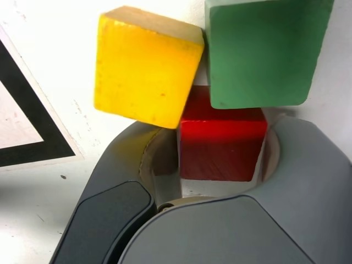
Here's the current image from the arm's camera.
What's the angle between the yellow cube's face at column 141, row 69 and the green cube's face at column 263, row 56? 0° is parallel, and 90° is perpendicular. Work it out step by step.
Normal (right, down, forward): x=-0.06, y=0.54, z=-0.84
Other normal: x=-0.10, y=0.56, z=-0.82
Result: 3°
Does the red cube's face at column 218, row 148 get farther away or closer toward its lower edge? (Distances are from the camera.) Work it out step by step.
Normal (right, down, forward): x=-0.08, y=0.51, z=-0.86
Result: Farther away
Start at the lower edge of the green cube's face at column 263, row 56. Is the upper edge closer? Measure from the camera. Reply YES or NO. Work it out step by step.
Normal (right, down, forward): x=-0.10, y=0.56, z=-0.82
Result: YES
